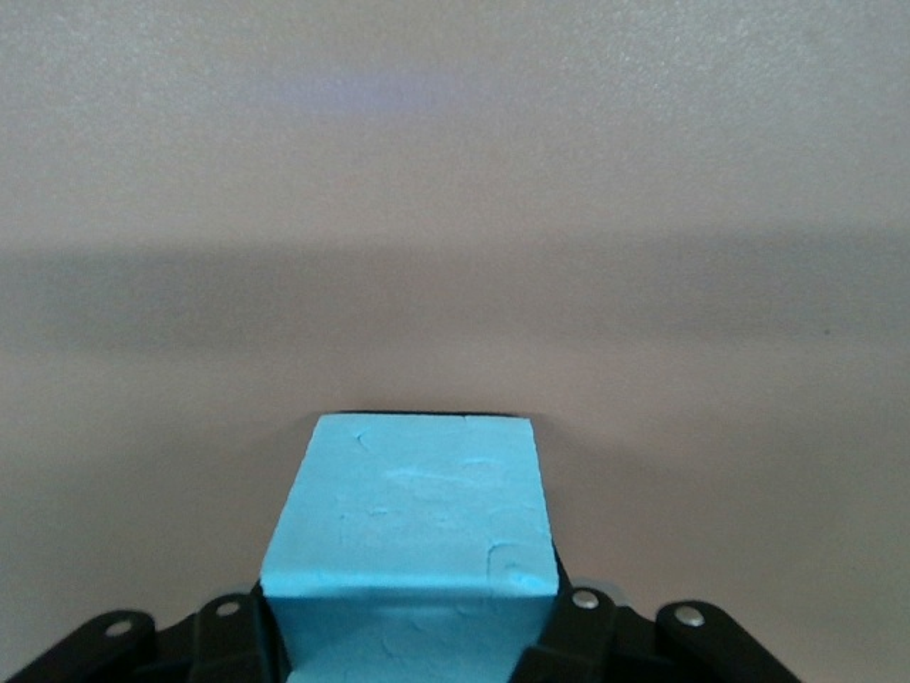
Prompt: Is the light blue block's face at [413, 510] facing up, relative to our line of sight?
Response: yes

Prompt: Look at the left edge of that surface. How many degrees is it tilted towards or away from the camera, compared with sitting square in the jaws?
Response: 3° towards the camera

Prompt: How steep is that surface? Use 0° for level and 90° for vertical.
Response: 83°

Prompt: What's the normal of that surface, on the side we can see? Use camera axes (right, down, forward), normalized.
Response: (0.05, -0.90, -0.43)

